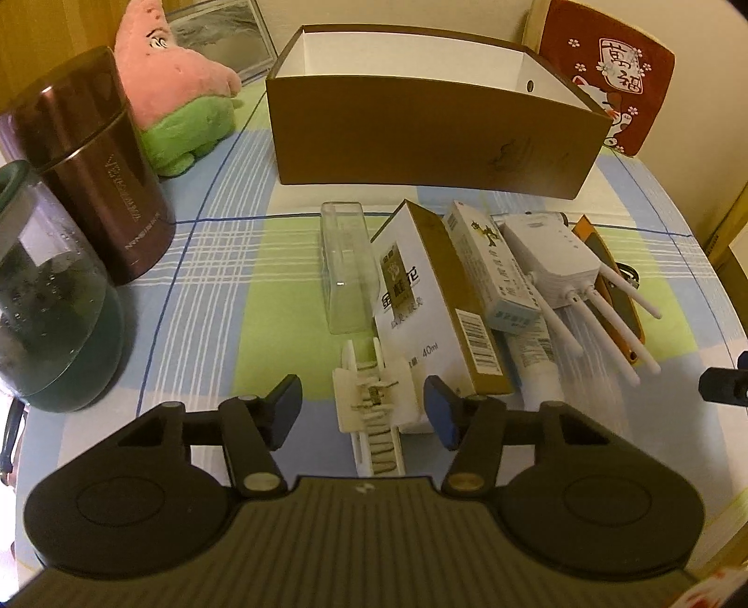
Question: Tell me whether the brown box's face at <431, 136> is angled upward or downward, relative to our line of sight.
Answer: Downward

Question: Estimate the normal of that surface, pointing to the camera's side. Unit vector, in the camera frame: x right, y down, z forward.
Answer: [0.04, 0.86, -0.51]

